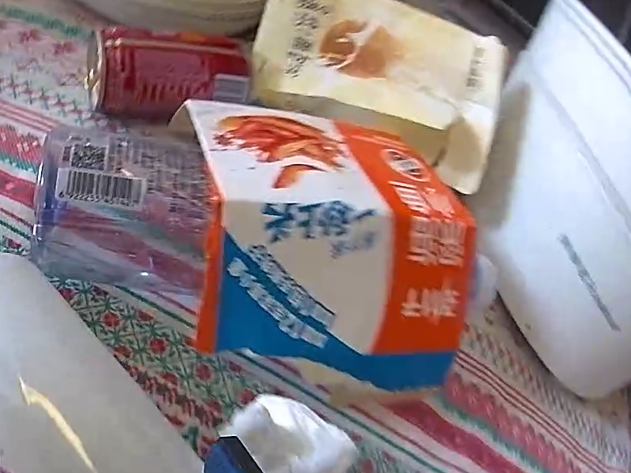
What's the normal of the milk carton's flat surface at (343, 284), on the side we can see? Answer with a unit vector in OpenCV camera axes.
(0.47, 0.12, -0.87)
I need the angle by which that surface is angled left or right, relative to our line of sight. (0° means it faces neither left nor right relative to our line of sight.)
32 degrees right.
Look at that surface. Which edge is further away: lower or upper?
Lower.
